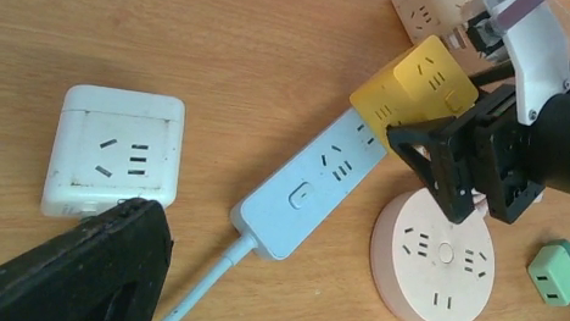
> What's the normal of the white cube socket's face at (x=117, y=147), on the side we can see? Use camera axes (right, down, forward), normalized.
x=0.38, y=-0.22, z=-0.90
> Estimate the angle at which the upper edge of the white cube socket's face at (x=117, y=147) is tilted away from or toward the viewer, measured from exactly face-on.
Away by 14°.
